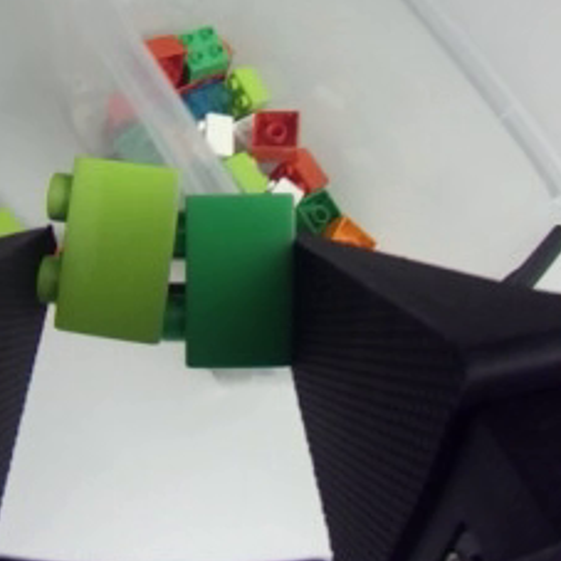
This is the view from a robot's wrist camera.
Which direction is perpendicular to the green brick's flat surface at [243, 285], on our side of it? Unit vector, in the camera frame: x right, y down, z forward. x=0.14, y=0.10, z=-0.98
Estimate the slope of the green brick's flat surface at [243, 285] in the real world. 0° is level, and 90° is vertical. 28°
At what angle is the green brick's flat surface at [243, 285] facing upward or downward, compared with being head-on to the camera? down by 6°
